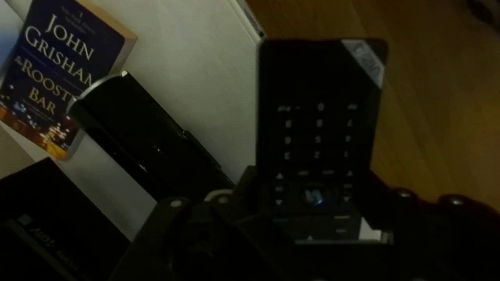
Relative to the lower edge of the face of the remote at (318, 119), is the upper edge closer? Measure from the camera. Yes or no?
yes
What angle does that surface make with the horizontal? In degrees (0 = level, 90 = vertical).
9 degrees
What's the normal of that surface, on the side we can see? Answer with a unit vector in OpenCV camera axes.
x=-0.01, y=0.33, z=-0.94
